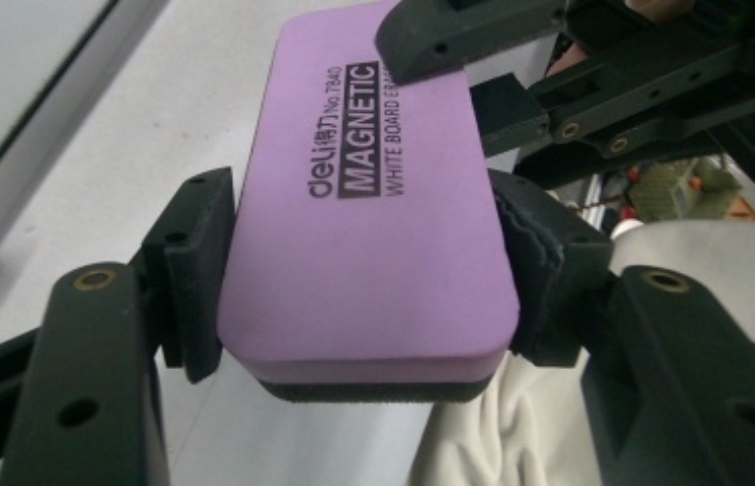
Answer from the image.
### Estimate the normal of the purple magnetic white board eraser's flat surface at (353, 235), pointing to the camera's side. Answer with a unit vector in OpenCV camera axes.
[-0.06, -0.50, -0.86]

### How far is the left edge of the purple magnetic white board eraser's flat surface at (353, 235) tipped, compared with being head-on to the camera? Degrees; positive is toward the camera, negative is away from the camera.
-7

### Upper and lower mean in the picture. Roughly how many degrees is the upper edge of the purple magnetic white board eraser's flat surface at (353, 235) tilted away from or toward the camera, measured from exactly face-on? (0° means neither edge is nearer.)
31 deg away

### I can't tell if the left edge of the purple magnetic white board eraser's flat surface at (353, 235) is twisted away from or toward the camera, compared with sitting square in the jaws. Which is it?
away

